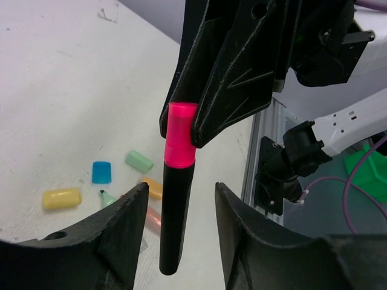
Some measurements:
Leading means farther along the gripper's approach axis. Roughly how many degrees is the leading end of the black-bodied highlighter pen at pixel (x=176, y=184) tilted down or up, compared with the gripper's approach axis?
55° up

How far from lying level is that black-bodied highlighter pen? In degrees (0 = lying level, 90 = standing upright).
42°

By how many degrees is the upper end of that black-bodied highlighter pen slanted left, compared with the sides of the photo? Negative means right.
-4

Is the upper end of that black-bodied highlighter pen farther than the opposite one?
no

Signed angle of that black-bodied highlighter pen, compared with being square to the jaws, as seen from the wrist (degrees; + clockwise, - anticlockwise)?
5

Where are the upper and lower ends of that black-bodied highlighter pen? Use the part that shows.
(x=181, y=102) and (x=170, y=274)

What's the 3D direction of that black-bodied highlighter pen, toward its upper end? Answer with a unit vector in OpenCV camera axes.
(0.08, -0.97, -0.22)

